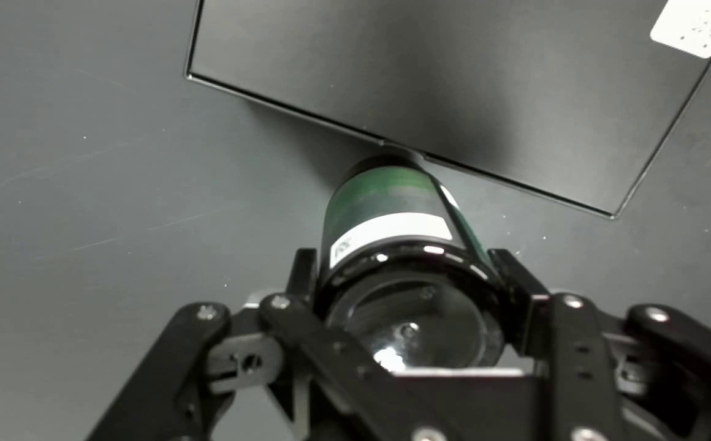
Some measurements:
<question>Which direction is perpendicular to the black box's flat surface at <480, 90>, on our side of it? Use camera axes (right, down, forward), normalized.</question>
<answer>(-0.03, 0.34, -0.94)</answer>
